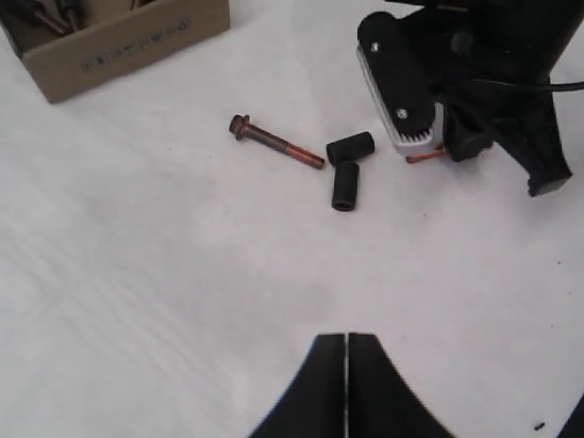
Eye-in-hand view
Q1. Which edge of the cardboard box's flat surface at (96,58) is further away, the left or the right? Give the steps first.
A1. Normal (right, down, forward): (0.60, 0.75, -0.28)
Result: Right.

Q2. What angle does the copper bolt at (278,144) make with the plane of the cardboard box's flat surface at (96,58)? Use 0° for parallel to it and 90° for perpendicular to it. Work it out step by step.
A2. Ends: right (323,165); left (231,121)
Axis, left to right (right, down, forward): (0.90, 0.42, -0.07)
Other normal: (0.60, 0.75, -0.28)
Result: 62 degrees.

